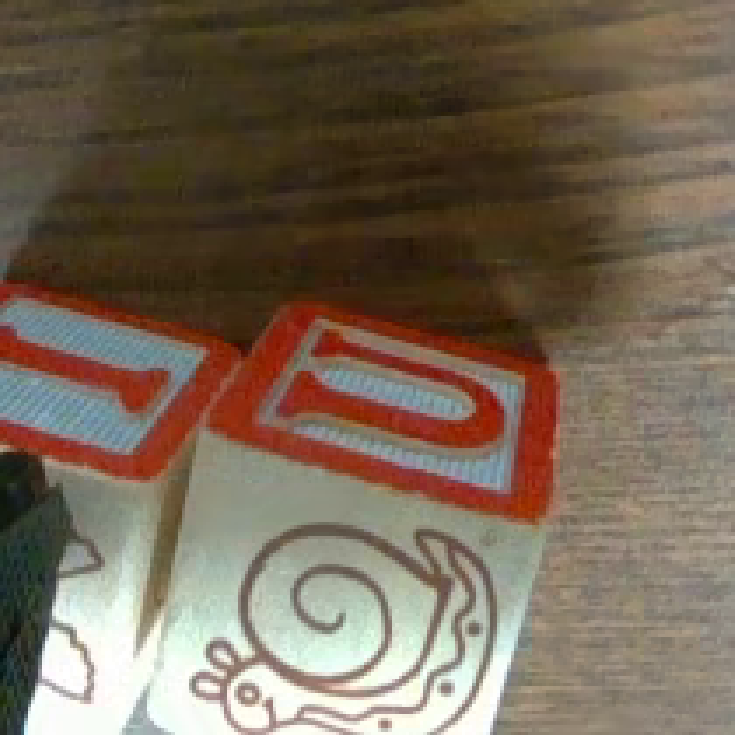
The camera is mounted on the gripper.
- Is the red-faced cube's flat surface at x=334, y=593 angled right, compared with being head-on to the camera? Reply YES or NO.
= NO
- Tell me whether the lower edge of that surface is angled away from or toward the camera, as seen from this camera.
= away
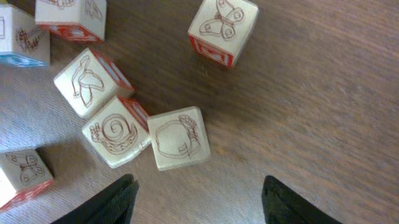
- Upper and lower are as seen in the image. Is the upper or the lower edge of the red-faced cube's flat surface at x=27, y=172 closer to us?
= lower
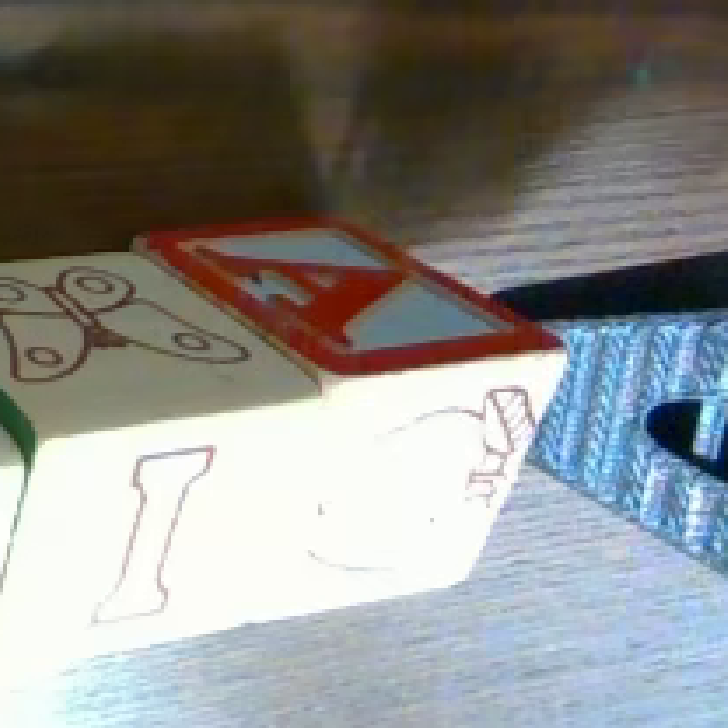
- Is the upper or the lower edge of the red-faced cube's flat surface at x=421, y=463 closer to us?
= upper
